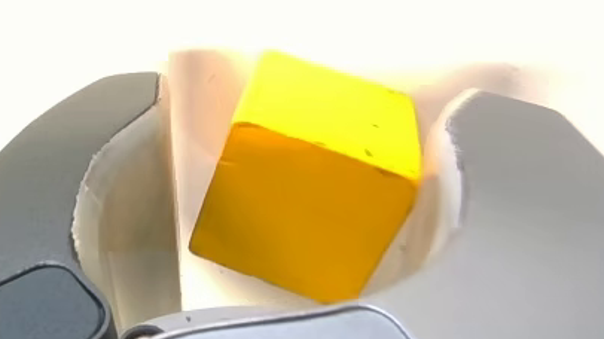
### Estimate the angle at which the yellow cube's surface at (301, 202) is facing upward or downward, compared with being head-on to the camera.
32° down

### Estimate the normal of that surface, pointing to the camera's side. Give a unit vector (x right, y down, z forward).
x=-0.09, y=0.48, z=-0.87

